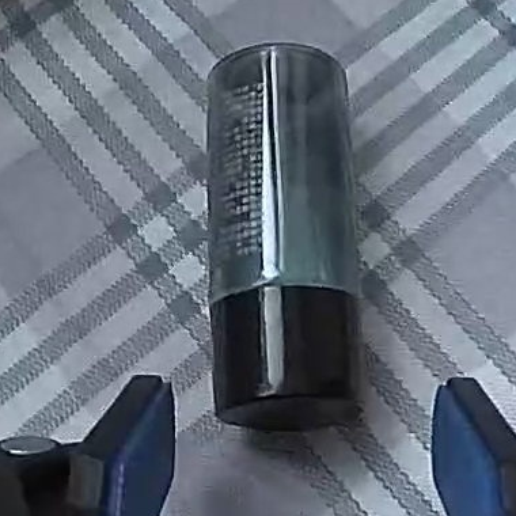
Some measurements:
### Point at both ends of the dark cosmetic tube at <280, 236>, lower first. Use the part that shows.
<286, 430> and <275, 42>

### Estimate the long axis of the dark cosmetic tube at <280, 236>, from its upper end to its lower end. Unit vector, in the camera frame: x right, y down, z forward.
[0.02, 0.93, -0.36]

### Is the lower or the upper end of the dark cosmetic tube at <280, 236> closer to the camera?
the lower end

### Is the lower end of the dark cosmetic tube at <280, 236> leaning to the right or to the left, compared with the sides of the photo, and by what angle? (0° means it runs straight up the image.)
2° to the right

